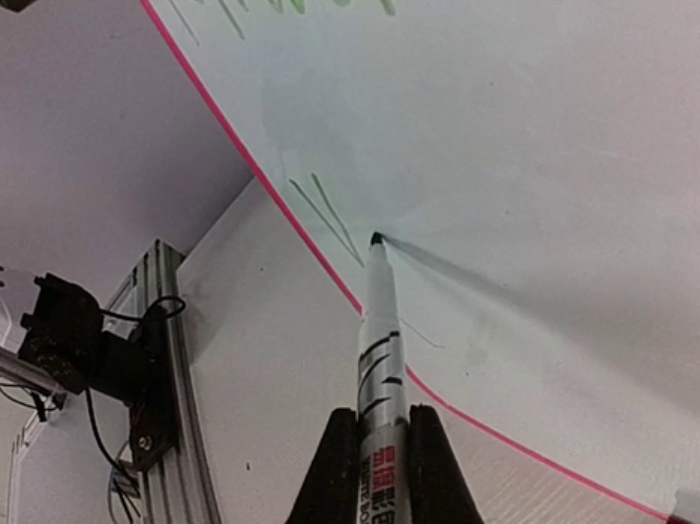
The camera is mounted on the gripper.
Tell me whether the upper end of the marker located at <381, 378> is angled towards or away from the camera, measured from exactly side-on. away from the camera
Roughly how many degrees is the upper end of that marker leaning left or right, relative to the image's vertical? 1° left
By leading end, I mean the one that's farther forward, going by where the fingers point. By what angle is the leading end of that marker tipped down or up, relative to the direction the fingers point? 2° down
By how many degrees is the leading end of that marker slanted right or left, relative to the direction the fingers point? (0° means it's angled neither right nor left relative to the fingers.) 1° left
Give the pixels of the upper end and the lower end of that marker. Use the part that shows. <379, 232> and <384, 523>
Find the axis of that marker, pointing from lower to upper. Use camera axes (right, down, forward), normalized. (0.04, -0.57, 0.82)
